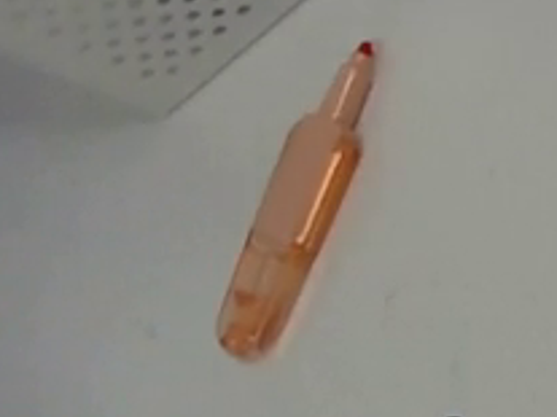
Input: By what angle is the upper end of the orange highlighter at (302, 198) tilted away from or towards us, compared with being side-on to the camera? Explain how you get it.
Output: Ends: upper (369, 42); lower (235, 357)
Axis, lower to upper (right, down, forward): x=0.38, y=-0.92, z=0.00
Result: Away by 1°
